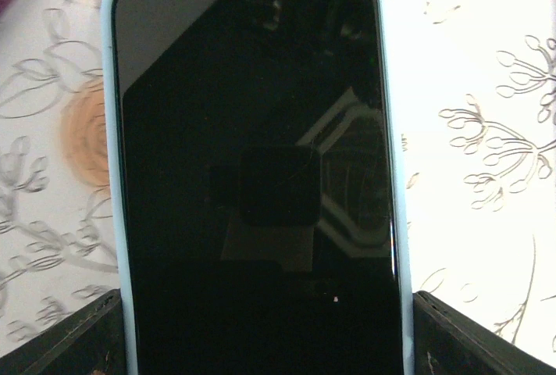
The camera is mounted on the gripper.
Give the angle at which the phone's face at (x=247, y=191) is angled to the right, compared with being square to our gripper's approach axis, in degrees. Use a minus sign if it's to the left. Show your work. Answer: Normal (right, down, forward): (0.04, -0.03, -1.00)
Fingers: (-0.02, -0.42, 0.91)
Result: 1
